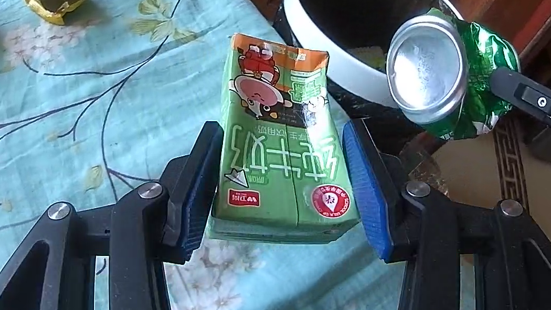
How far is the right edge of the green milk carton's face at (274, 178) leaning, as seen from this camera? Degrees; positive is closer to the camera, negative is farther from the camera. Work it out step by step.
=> Normal (right, down, forward): (0.22, -0.47, -0.85)
Result: -14
